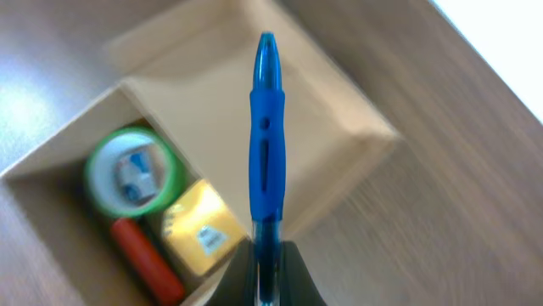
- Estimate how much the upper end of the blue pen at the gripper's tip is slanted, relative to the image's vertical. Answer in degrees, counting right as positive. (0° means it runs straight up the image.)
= 0
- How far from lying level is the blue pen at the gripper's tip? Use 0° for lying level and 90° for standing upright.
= 10°
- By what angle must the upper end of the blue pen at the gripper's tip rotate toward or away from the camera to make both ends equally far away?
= turn it 6° away from the camera
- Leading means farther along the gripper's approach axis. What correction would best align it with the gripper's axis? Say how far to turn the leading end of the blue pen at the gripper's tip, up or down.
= turn it 67° down
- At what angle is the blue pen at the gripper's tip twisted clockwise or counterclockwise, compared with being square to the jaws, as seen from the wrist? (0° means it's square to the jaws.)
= 0°
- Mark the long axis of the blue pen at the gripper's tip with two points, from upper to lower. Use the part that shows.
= x=267, y=32 and x=267, y=304
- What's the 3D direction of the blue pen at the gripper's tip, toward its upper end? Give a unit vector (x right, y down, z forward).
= [0.00, -1.00, -0.03]
